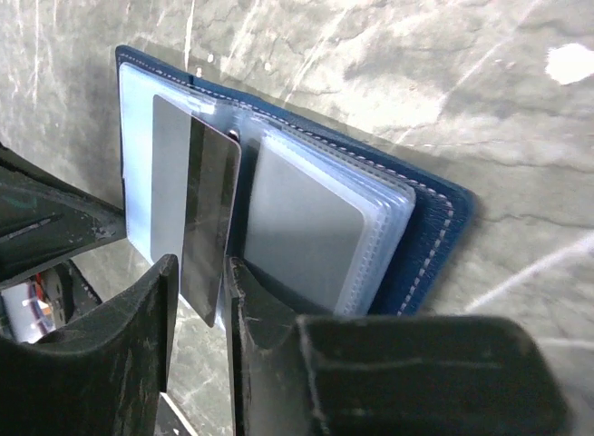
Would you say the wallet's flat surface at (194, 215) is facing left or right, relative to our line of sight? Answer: Left.
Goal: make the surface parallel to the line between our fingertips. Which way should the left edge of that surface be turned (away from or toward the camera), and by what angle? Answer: Turn it toward the camera by 49°.
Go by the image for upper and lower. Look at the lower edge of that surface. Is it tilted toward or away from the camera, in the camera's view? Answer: Away from the camera.
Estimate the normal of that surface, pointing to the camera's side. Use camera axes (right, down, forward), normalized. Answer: (-0.63, 0.27, -0.73)
